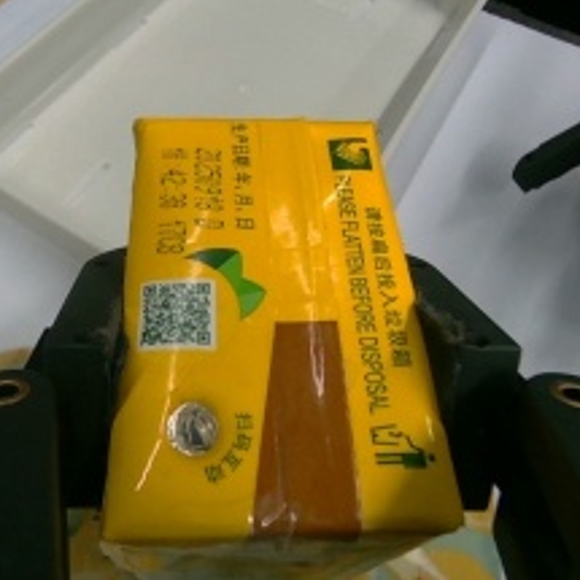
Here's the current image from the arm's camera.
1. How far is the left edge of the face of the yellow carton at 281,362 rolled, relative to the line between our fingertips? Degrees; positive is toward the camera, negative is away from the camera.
3
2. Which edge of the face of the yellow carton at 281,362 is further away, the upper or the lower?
Upper
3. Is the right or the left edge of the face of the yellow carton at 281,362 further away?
Right
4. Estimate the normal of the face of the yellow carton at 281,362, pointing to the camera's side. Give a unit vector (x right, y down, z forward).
[0.18, -0.53, -0.83]
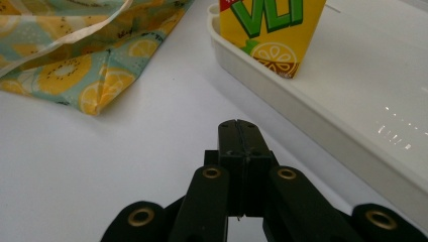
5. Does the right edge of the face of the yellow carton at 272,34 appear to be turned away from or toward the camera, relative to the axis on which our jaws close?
Toward
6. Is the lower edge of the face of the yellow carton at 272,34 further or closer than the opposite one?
Further
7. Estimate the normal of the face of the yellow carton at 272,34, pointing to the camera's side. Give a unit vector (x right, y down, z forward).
[-0.22, 0.81, -0.54]
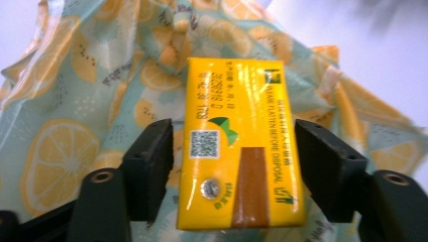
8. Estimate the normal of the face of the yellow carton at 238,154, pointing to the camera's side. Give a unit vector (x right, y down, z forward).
[0.05, -0.38, -0.92]
